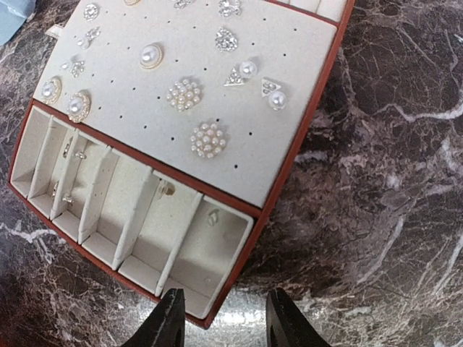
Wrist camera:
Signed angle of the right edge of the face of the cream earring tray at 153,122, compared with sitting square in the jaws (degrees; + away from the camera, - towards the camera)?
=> -9
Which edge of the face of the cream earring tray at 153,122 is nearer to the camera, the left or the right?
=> Right.
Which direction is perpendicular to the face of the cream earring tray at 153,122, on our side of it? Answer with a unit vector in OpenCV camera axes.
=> [-0.13, 0.00, -0.99]
